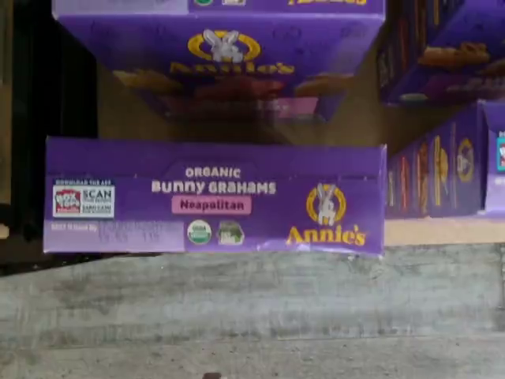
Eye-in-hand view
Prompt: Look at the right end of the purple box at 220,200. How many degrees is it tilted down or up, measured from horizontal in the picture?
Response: down by 1°

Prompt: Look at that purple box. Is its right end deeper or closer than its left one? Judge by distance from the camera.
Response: closer

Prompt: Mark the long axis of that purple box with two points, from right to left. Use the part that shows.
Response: 385,203 and 44,198

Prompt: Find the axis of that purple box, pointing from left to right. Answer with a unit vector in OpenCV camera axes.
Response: x=1.00, y=0.01, z=-0.08

